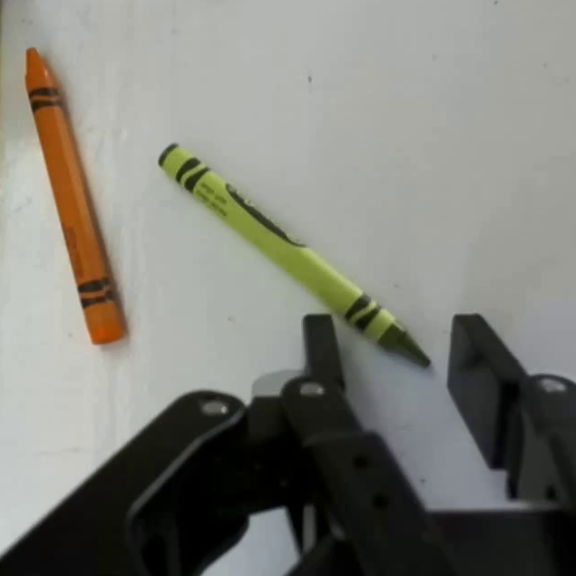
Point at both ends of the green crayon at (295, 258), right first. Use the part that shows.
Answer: (428, 364) and (163, 151)
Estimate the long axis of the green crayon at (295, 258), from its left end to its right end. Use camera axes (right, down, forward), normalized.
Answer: [0.76, 0.63, -0.15]
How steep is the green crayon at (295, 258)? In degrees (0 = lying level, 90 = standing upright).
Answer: 1°
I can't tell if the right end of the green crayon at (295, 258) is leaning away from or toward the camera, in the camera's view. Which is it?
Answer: toward the camera
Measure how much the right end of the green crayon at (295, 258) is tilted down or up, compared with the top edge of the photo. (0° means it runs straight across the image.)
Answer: 39° down
